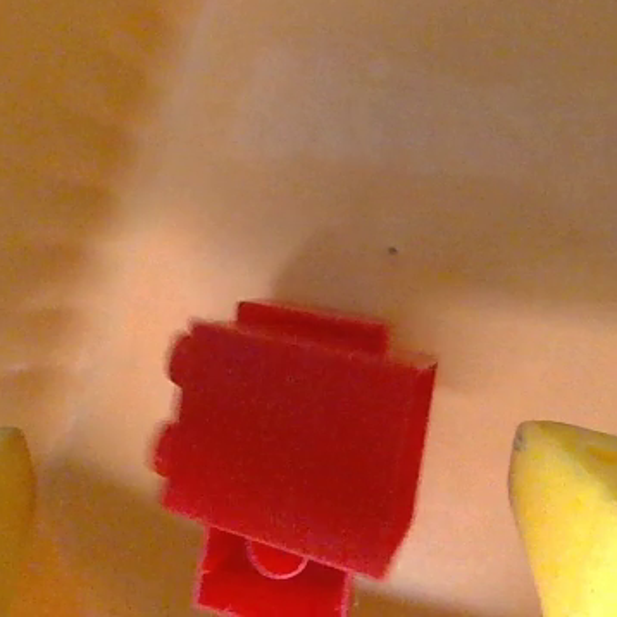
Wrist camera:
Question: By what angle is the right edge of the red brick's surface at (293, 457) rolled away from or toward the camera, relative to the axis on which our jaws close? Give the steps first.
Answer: Normal (right, down, forward): (-0.28, 0.04, -0.96)
Line between the fingertips: (1.00, -0.02, 0.06)
Result: Toward by 20°.

